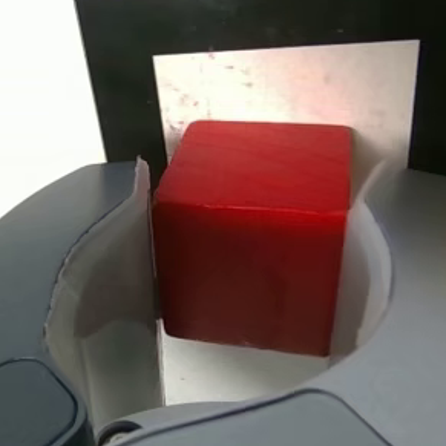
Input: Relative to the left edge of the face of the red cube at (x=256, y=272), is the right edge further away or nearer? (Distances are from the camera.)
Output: nearer
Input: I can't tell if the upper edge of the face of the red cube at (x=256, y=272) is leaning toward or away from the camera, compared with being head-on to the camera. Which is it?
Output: toward the camera
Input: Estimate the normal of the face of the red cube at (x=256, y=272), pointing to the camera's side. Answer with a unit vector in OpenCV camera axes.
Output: (-0.18, 0.45, -0.87)
